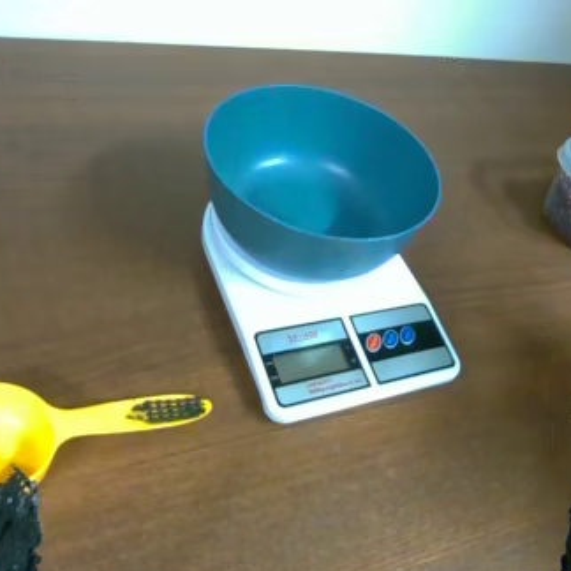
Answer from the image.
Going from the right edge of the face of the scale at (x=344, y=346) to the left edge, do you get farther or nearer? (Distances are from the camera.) nearer
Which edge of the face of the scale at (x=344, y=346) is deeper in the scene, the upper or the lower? the upper edge
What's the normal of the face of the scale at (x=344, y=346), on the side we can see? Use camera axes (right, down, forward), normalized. [0.24, -0.57, -0.78]
